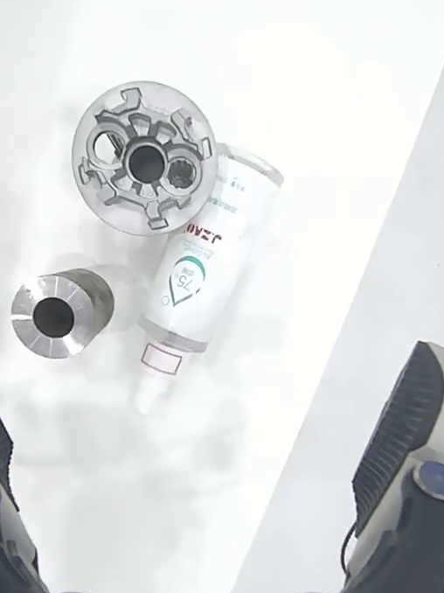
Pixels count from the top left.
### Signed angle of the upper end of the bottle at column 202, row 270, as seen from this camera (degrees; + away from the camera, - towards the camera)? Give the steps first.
Ends: upper column 261, row 159; lower column 146, row 378
Axis, lower to upper (right, down, forward): (0.47, -0.85, -0.22)
Result: -12

